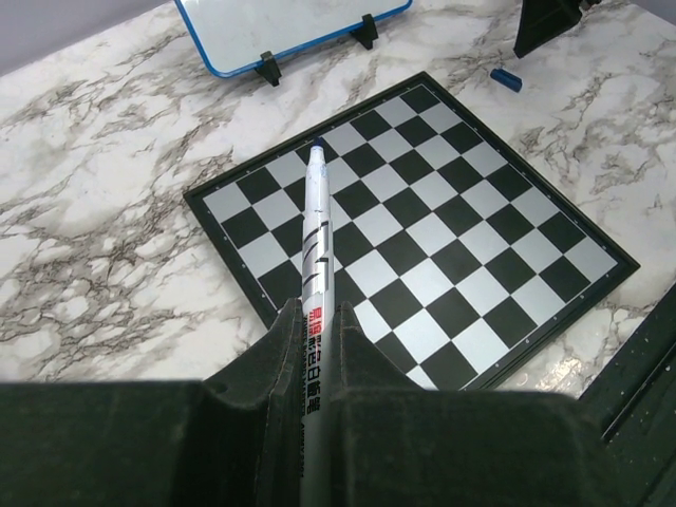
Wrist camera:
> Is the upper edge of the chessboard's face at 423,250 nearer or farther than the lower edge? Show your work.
Normal (right, down, forward): x=0.00, y=-0.45, z=-0.89
Result: farther
